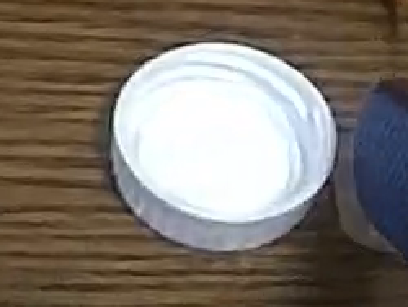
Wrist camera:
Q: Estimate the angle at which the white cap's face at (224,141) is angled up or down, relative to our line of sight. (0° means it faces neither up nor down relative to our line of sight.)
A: Up by 37 degrees
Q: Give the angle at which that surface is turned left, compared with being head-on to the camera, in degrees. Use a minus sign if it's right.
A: -15
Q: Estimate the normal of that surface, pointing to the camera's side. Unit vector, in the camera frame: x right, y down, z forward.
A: [0.20, -0.57, -0.79]
